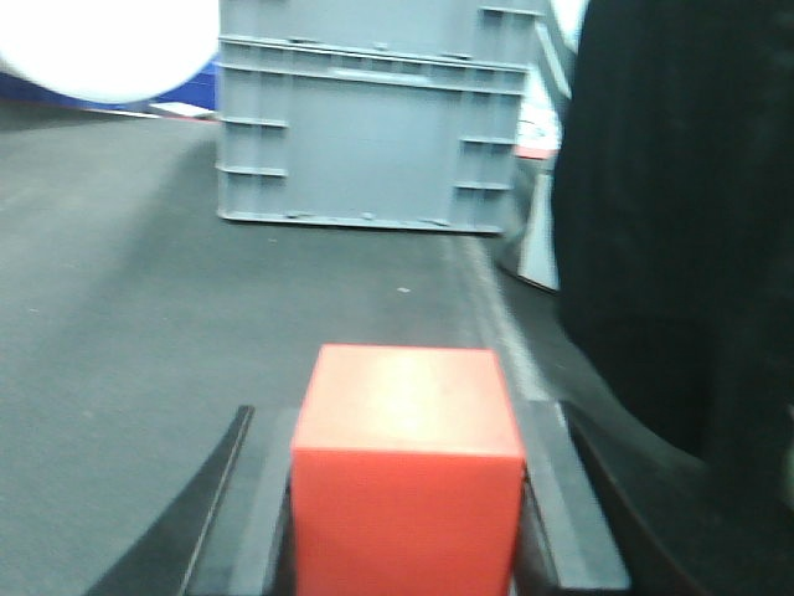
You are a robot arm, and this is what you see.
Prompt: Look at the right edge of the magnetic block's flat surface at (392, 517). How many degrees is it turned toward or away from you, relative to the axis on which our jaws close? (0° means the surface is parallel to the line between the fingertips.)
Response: 0°

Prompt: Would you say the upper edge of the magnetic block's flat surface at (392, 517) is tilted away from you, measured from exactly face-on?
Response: Nope

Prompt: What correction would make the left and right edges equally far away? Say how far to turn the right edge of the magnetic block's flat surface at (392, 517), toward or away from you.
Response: Turn it toward me by 1°

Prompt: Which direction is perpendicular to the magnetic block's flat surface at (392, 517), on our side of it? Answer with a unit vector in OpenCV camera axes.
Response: x=0.02, y=0.32, z=-0.95

